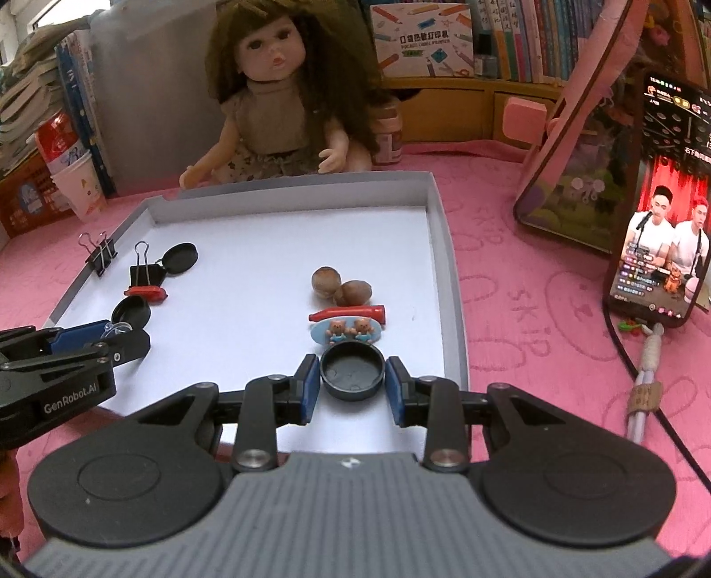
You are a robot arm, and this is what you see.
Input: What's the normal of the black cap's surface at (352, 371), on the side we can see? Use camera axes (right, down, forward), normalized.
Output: x=0.03, y=-0.34, z=-0.94
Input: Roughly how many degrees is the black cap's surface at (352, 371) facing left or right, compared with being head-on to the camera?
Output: 1° right.
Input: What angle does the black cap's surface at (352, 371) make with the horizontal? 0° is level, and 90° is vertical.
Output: 25°.
